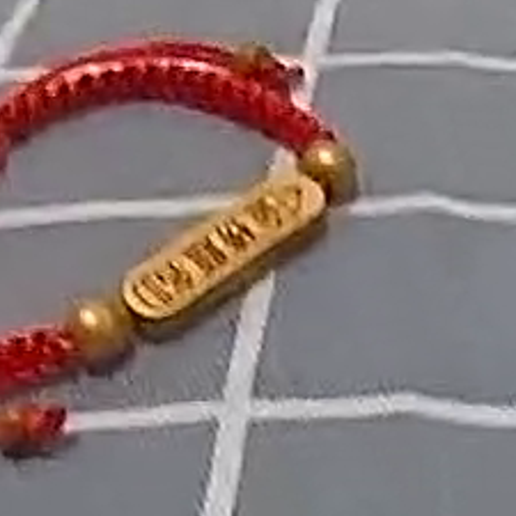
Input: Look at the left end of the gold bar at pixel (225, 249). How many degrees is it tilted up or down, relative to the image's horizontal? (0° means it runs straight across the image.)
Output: Down by 34 degrees
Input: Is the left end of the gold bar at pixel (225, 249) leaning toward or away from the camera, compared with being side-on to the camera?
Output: Toward the camera
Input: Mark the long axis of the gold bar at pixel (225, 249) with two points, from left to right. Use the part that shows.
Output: (130, 314) and (322, 187)
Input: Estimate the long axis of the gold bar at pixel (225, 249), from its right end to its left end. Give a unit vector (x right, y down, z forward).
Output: (-0.74, 0.52, -0.42)
